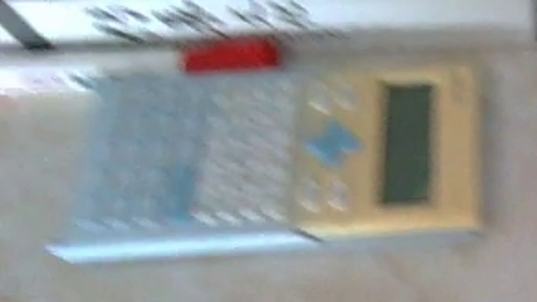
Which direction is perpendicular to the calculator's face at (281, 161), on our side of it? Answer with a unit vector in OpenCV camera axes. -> x=-0.32, y=-0.51, z=-0.80
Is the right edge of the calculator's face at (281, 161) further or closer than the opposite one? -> closer
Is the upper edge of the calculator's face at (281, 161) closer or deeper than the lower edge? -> deeper
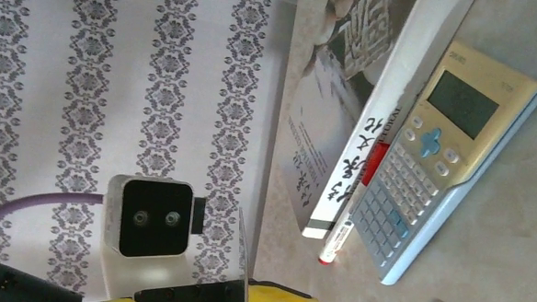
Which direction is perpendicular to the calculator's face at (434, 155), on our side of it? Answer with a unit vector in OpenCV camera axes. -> x=-0.94, y=-0.18, z=-0.29
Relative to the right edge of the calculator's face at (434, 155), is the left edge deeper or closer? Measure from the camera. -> deeper
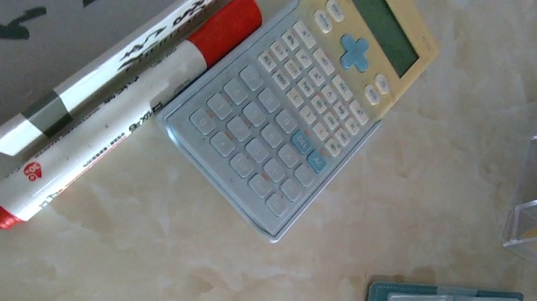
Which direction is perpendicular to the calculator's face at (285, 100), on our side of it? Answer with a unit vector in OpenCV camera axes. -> x=0.41, y=-0.12, z=-0.90
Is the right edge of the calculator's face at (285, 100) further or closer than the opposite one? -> further
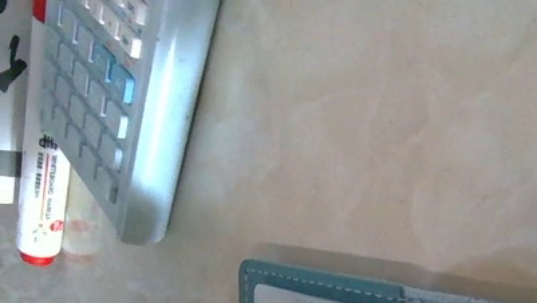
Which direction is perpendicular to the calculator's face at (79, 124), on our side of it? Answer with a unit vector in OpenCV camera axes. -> x=-0.80, y=-0.07, z=-0.59
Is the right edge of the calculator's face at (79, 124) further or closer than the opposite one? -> closer
